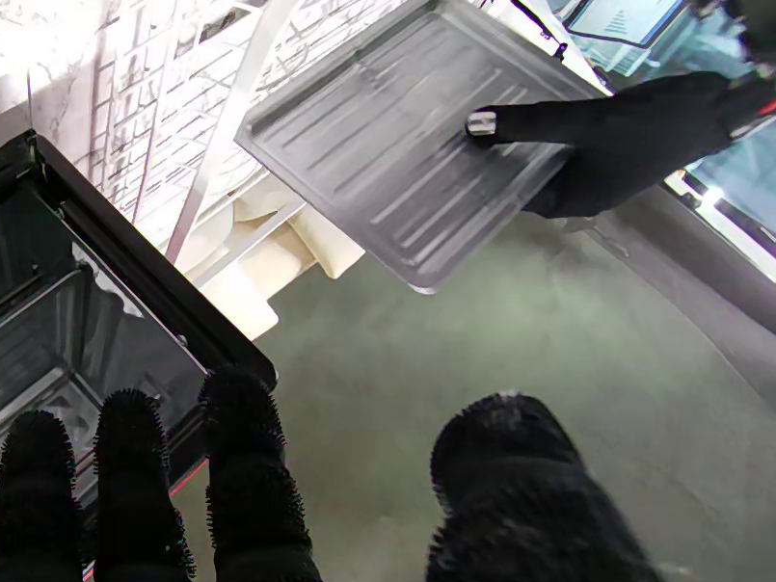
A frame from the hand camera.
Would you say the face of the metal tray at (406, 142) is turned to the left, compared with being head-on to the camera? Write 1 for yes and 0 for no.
0
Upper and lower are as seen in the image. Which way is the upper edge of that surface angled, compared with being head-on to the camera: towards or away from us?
away
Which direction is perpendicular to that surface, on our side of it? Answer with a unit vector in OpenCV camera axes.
[0.43, -0.42, -0.80]
